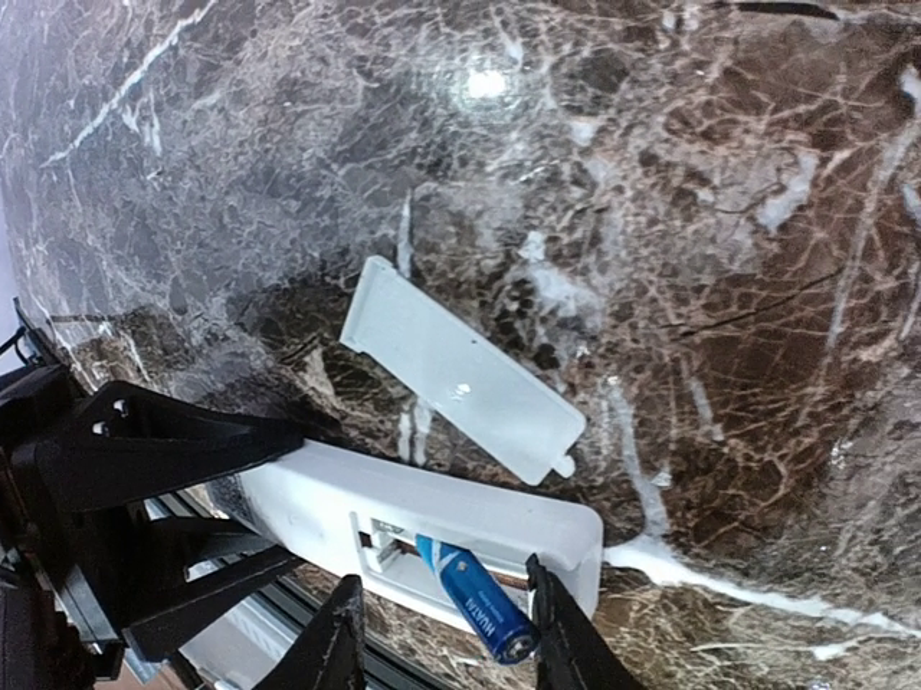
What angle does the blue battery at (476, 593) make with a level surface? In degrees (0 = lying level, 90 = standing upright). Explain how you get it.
Ends: upper (424, 531); lower (531, 654)
Axis, lower to upper (right, down, forward): x=-0.48, y=-0.22, z=0.85
Up: x=-0.51, y=0.32, z=-0.80
Result: 30°
